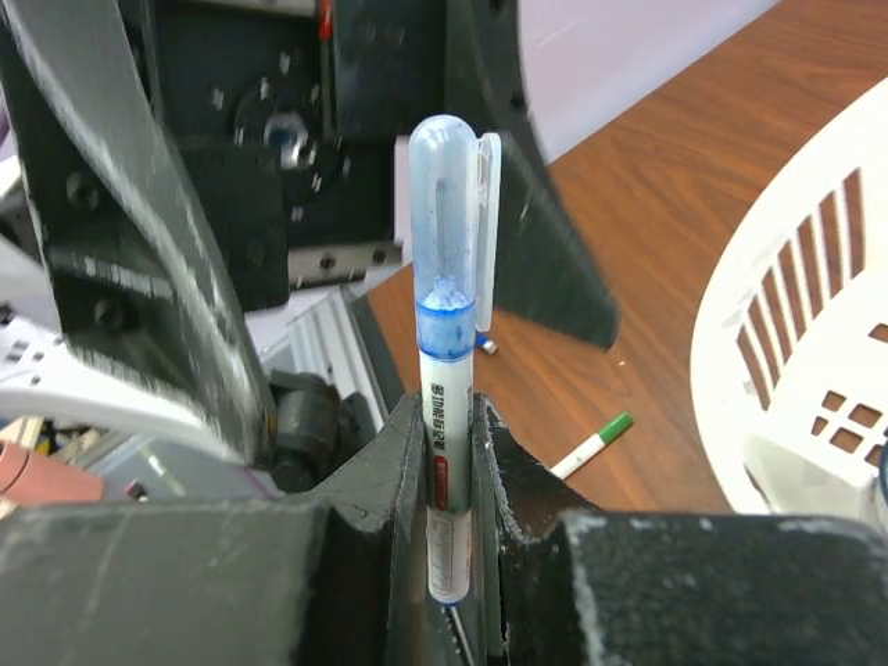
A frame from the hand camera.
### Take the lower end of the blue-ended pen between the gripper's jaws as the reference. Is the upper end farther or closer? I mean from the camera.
closer

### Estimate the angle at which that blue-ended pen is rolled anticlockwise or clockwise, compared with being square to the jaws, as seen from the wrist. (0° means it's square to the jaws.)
0°

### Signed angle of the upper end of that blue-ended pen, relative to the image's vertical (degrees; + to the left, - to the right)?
0

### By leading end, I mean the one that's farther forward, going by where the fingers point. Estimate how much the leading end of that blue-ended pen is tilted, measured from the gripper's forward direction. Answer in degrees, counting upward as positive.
71

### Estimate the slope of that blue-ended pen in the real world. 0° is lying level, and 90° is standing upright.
56°

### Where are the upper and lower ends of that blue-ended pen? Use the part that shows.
<448, 115> and <449, 602>

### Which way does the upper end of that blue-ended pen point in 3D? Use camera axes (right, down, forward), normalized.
(-0.01, -0.86, -0.51)

